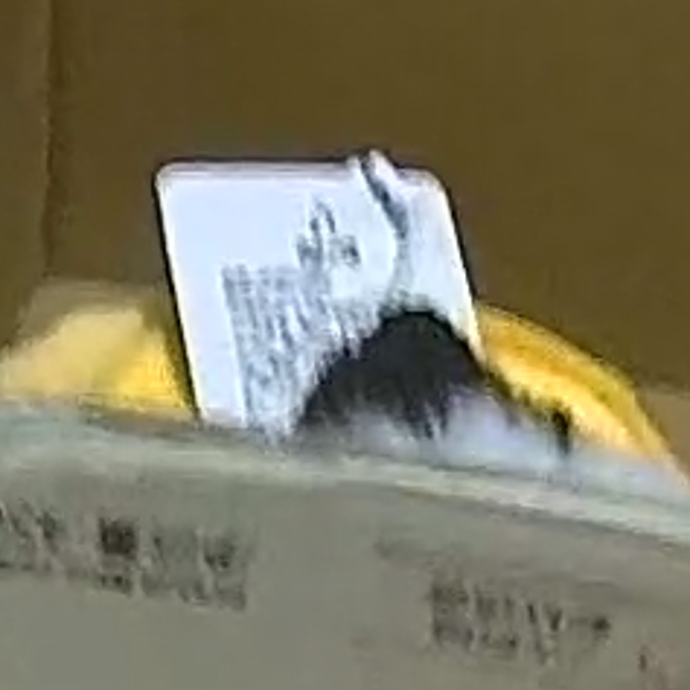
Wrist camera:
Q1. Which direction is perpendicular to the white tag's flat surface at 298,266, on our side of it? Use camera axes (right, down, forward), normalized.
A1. (0.38, -0.31, -0.87)

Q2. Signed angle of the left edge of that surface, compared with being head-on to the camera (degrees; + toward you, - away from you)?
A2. 23

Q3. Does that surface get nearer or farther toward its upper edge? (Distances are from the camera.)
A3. Farther

